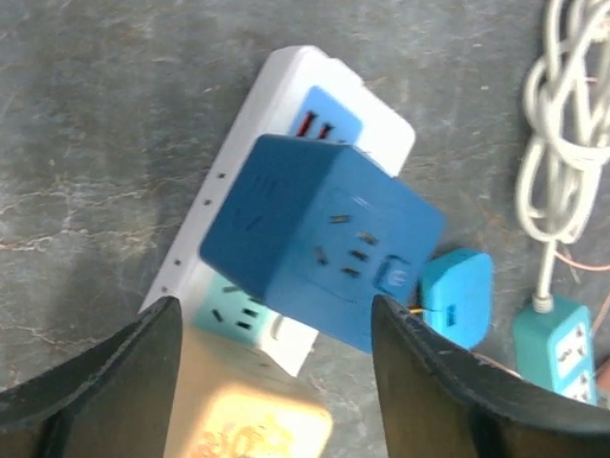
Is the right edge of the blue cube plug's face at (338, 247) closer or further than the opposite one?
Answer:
further
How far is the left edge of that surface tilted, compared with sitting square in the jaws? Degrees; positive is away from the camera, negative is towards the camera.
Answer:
-28
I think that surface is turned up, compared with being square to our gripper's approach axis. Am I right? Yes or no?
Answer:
yes
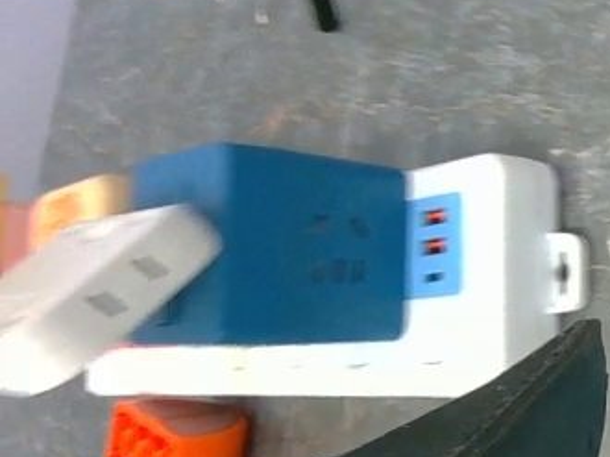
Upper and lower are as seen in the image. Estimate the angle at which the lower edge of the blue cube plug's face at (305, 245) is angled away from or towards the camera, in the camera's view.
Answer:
towards the camera by 4 degrees
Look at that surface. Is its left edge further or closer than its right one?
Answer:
closer
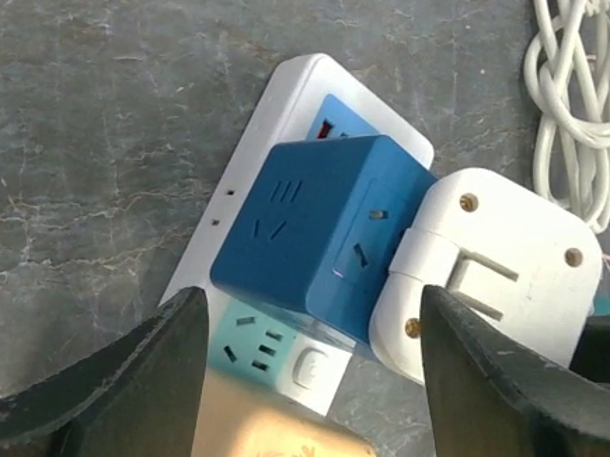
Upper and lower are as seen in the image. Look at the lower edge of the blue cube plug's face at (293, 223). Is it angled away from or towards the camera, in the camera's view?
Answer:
towards the camera
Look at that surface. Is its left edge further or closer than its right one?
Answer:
further
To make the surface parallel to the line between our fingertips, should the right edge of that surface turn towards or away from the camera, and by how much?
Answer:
turn it away from the camera by 40 degrees
